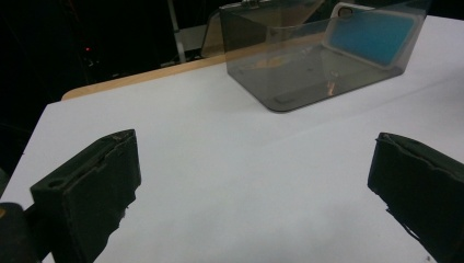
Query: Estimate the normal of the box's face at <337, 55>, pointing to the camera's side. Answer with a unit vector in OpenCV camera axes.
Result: [0.38, 0.53, -0.76]
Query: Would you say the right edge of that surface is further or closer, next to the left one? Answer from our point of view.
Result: Further
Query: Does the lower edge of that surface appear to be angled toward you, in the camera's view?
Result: No
